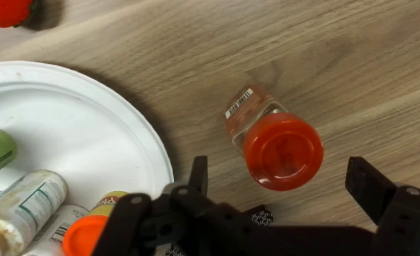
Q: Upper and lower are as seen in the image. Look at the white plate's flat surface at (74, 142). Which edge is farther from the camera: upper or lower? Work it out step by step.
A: Normal (right, down, forward): (0.01, 0.33, -0.94)
Result: Lower
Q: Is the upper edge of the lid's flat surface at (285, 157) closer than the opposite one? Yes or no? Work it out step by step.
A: Normal (right, down, forward): (0.00, 0.28, -0.96)
Result: Yes
